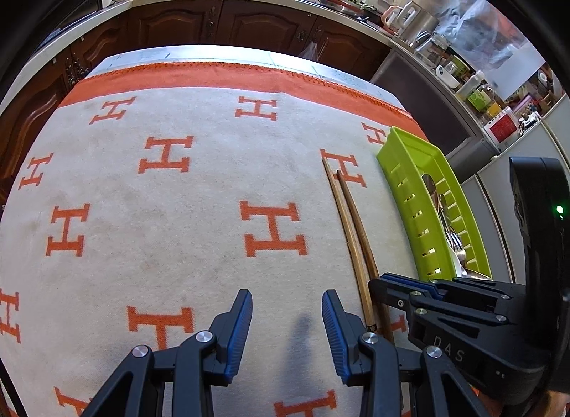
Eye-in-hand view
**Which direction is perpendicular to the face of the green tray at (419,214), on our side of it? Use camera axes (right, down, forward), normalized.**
[-0.97, 0.04, -0.25]

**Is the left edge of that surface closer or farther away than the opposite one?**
farther away

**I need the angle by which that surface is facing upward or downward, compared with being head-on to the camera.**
downward by 1°

